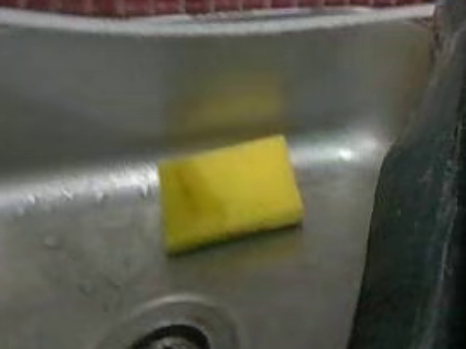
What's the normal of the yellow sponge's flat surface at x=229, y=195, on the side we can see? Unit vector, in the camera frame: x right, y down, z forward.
x=-0.01, y=-0.49, z=-0.87

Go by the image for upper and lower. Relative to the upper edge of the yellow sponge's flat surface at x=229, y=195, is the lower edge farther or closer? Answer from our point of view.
closer

